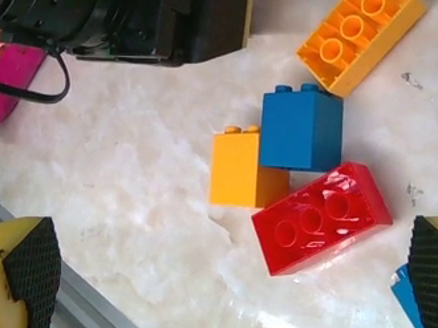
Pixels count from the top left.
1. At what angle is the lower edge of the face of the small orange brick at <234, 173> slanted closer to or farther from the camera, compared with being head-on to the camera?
Closer by 6°.
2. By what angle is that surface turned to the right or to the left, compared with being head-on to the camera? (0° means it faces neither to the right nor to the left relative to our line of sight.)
Left by 39°.
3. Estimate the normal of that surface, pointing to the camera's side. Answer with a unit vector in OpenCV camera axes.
[-0.64, -0.10, -0.76]
